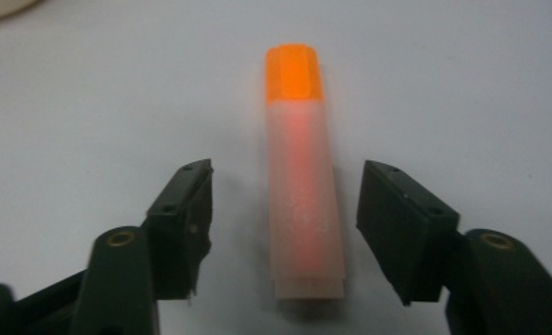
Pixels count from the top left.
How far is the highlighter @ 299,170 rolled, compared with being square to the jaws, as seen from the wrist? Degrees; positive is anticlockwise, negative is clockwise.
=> 1
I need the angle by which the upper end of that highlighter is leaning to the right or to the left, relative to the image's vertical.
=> 5 degrees left
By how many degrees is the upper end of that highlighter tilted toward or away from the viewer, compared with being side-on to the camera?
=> 27 degrees away
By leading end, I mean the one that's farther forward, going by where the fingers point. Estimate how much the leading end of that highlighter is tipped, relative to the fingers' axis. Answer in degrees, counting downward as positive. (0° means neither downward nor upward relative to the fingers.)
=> -48
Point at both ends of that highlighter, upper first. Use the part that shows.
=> 289,44 and 309,298
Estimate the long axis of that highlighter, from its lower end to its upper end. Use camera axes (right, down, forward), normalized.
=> [-0.04, -0.92, 0.40]
